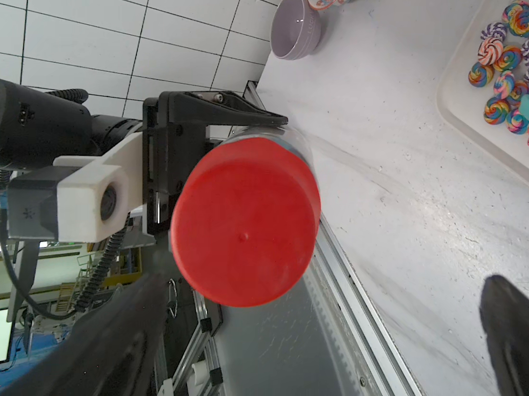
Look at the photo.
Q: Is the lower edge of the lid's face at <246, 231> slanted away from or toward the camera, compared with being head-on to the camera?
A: away from the camera
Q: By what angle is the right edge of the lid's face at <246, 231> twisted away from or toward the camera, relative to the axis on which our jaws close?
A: 5° away from the camera
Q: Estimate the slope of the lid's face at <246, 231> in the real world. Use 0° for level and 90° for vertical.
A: 57°
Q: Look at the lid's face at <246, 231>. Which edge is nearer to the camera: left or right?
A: the right edge
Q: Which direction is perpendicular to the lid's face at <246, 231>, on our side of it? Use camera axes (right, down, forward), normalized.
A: x=-0.08, y=0.27, z=-0.96
